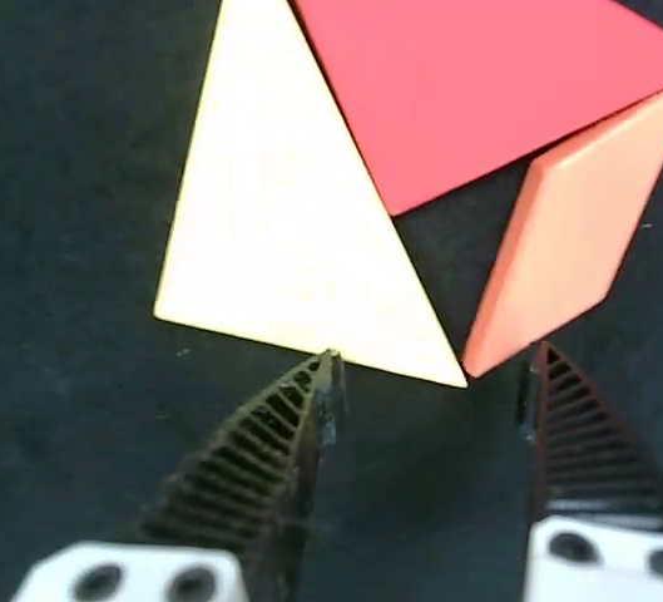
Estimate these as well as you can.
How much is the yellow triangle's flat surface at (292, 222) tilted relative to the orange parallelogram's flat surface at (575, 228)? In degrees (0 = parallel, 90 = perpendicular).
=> 6 degrees
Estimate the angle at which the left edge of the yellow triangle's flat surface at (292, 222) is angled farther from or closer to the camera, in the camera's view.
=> closer to the camera by 3 degrees
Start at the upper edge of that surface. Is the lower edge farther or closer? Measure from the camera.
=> farther
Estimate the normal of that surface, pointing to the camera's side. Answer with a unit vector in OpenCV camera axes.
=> (0.11, 0.46, -0.88)
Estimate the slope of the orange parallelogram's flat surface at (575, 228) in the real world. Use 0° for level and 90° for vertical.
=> 5 degrees
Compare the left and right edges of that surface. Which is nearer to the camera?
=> the left edge
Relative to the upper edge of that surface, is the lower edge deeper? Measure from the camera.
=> yes
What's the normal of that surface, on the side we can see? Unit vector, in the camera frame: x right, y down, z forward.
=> (0.20, 0.49, -0.85)
